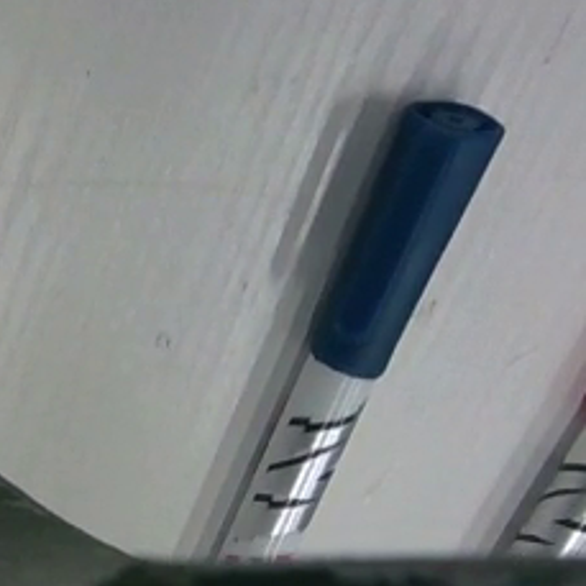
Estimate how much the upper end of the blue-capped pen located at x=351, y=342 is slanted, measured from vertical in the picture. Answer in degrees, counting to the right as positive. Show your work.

Ends: upper x=459, y=103; lower x=248, y=569
Result: 24

